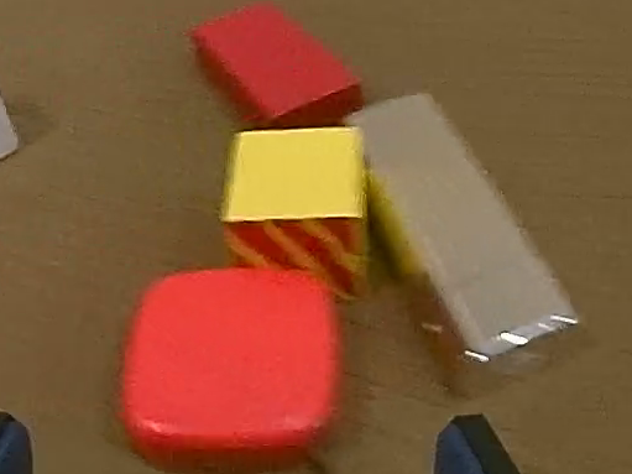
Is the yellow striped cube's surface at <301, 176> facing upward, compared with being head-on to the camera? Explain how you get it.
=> Normal (right, down, forward): x=-0.07, y=-0.62, z=-0.78
Result: Yes
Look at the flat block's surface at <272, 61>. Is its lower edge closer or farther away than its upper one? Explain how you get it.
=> Normal (right, down, forward): x=-0.08, y=-0.64, z=-0.77
Result: Closer
